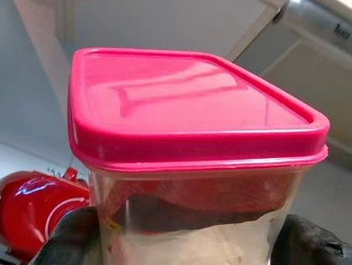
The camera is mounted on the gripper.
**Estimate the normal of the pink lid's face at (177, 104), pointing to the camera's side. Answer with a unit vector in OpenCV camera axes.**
[0.10, -0.94, -0.33]

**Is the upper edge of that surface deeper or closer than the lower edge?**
Deeper

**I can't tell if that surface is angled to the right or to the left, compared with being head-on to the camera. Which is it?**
To the right

